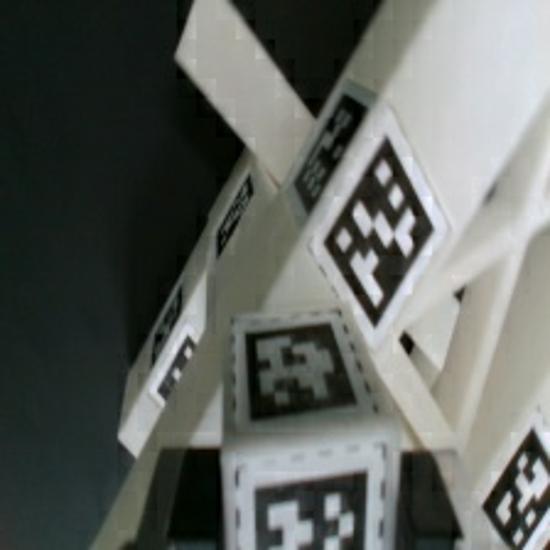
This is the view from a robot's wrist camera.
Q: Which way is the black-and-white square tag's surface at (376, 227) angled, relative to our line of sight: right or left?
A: Right.
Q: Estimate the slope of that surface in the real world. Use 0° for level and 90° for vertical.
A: 1°.
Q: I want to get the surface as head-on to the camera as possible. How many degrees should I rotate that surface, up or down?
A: Turn it up by 17°.
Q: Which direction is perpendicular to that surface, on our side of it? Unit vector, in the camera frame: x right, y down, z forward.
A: (0.12, 0.33, -0.94)
